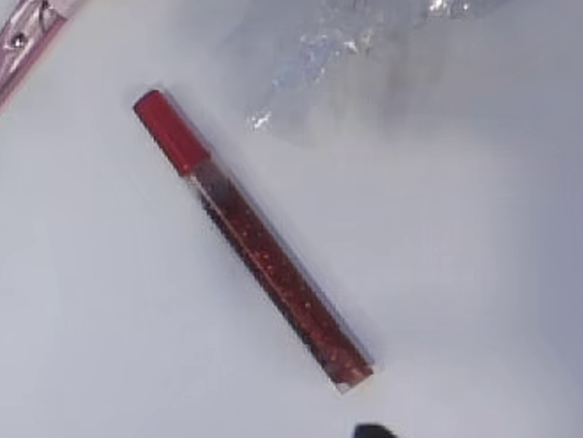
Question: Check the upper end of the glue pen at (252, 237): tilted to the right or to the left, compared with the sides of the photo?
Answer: To the left

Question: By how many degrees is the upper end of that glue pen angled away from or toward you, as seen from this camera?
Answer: Away from me by 2°

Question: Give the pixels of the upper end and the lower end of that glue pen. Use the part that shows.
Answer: (145, 95) and (362, 381)

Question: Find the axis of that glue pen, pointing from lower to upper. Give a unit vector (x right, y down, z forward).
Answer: (-0.60, -0.80, 0.03)

